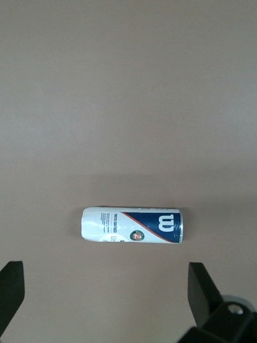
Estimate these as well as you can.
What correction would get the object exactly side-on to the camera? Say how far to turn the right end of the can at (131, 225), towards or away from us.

turn it 2° away from us

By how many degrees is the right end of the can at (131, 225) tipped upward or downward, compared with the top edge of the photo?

1° down

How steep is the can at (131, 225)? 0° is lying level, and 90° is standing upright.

2°

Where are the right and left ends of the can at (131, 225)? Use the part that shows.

(183, 226) and (81, 224)

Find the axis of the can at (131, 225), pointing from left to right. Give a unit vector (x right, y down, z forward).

(1.00, 0.01, -0.05)

